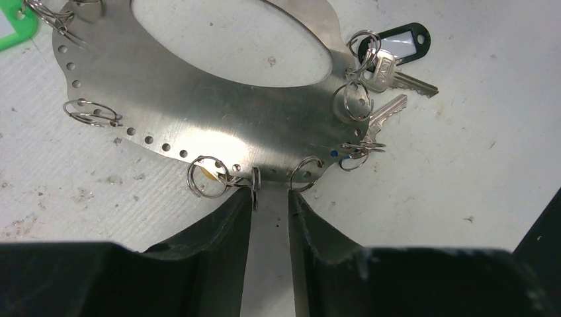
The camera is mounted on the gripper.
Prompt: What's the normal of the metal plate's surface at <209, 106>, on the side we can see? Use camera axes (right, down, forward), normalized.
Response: [0.15, -0.07, -0.99]

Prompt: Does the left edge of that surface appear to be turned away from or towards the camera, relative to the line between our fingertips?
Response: Towards.

